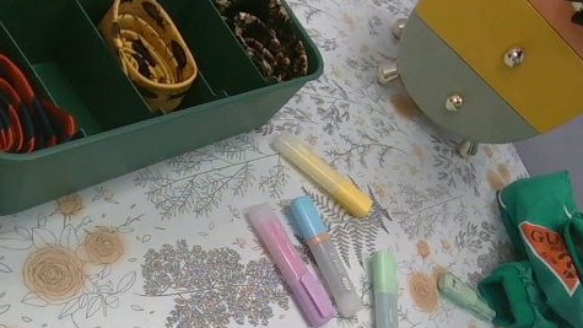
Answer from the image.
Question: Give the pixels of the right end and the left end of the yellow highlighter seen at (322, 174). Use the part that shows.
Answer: (368, 212) and (276, 136)

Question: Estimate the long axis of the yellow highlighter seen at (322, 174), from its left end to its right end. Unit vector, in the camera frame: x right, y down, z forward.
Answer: (0.78, 0.62, 0.07)

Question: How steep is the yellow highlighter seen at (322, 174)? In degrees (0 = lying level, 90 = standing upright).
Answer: 3 deg

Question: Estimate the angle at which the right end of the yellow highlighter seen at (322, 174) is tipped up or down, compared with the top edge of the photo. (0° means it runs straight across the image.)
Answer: 40 deg down

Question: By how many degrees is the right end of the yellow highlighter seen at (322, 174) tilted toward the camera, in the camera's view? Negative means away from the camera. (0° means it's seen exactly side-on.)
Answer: -7

